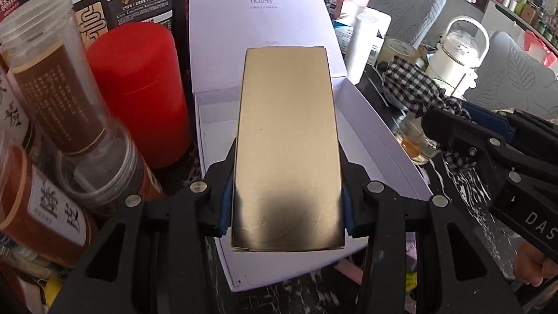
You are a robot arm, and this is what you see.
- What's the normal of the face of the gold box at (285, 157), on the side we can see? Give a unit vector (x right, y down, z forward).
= x=-0.04, y=-0.20, z=-0.98
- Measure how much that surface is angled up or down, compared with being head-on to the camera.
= up by 11°
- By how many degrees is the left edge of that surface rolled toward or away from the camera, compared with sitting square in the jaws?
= away by 2°
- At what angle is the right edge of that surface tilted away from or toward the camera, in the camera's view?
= toward by 1°
